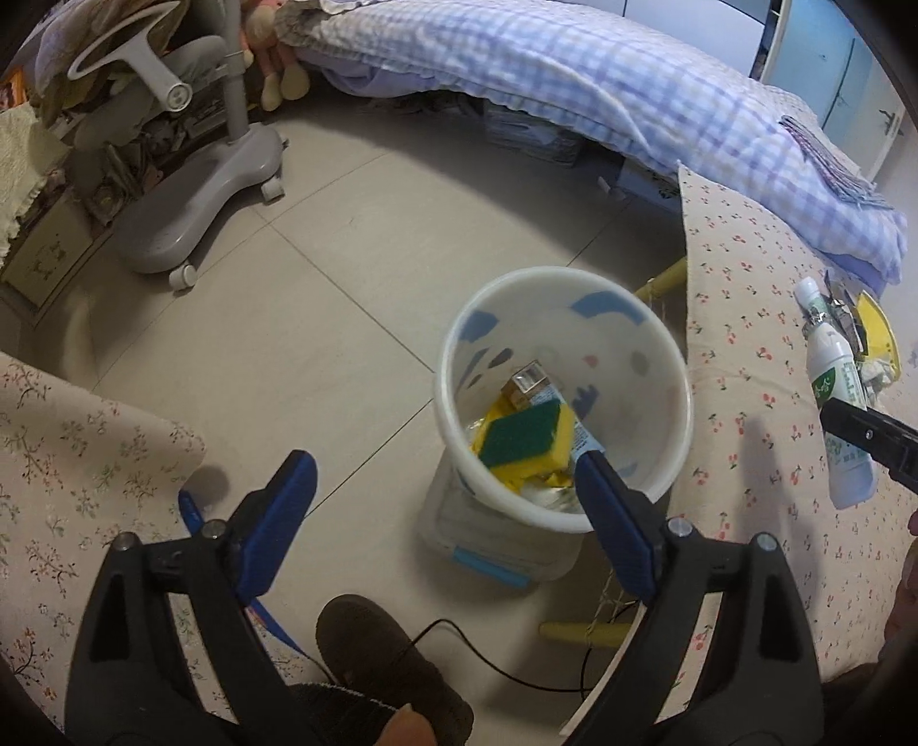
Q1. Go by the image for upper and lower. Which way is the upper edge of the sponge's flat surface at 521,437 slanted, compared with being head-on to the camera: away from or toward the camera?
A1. away from the camera

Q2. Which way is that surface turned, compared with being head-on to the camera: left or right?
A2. left

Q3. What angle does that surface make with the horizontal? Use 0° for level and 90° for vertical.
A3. 55°

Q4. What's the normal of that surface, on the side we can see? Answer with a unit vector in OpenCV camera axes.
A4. [-0.74, -0.52, -0.42]

